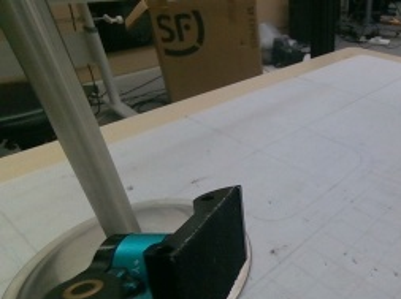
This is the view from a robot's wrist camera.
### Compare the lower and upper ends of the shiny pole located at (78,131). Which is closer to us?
The upper end.

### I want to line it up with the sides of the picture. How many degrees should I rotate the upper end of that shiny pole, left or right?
Turn it 24 deg right.

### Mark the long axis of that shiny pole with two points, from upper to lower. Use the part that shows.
(18,0) and (124,236)

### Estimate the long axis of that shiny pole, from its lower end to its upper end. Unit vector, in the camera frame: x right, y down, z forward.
[-0.16, -0.87, -0.47]

